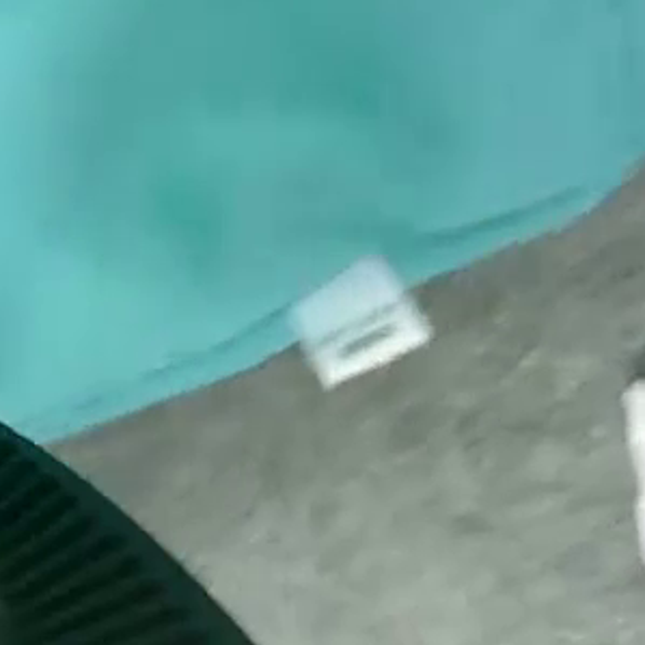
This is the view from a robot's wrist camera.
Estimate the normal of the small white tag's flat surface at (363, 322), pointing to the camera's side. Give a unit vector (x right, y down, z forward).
(0.21, 0.58, -0.79)
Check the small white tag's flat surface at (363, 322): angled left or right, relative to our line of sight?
right
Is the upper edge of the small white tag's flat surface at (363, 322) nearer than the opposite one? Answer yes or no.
yes
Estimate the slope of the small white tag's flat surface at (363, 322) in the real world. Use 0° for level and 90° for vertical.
1 degree
